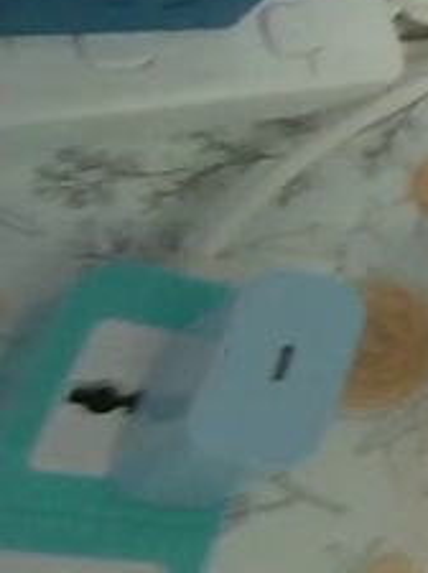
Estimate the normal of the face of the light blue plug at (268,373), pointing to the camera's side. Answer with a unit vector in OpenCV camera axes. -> (0.35, -0.23, -0.91)
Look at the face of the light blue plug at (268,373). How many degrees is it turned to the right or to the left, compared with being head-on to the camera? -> 22° right.
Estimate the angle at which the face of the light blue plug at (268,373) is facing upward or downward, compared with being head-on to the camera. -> 12° up.
